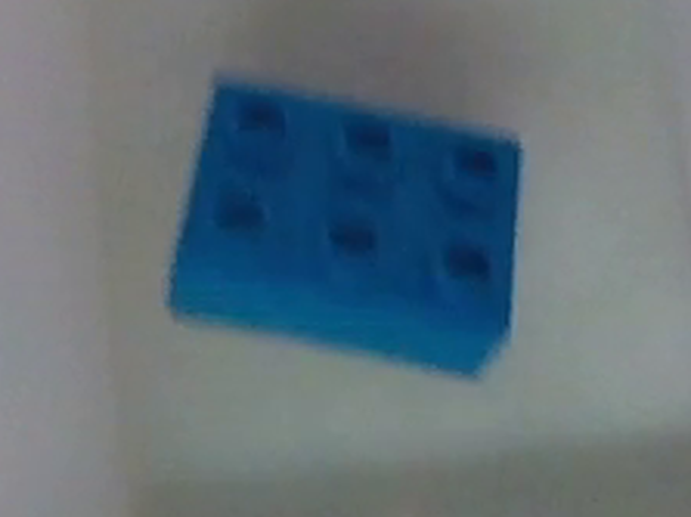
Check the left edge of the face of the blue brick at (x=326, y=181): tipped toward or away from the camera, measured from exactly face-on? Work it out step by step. Normal (right, down, forward): [0.15, -0.29, -0.94]
Result: toward
